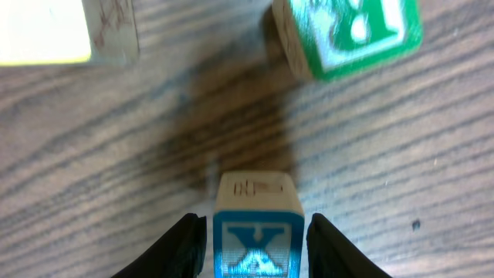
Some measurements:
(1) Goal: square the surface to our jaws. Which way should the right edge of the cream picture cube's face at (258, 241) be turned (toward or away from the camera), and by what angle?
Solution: 0°
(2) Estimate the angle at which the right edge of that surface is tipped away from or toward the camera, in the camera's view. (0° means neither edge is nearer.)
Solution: Away from the camera by 2°
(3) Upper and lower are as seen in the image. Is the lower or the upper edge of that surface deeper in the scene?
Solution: The lower edge
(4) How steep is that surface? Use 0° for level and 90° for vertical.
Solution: 7°
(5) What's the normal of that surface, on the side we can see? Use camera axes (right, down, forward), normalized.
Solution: (-0.01, 0.18, -0.98)
